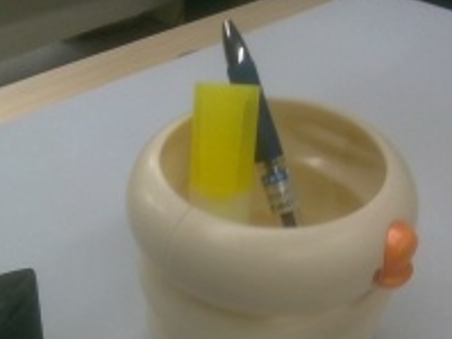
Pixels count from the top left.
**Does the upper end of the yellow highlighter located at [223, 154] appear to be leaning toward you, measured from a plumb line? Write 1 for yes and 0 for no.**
0

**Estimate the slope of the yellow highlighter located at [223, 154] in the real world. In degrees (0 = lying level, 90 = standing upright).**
59 degrees.

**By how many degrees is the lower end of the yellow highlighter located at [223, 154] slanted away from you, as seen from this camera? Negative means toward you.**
4

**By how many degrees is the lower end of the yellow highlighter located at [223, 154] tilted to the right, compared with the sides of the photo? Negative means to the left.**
-4

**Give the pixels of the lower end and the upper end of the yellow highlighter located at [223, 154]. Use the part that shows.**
[218, 220] and [229, 83]

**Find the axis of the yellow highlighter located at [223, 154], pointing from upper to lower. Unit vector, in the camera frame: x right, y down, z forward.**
x=-0.07, y=0.99, z=0.10

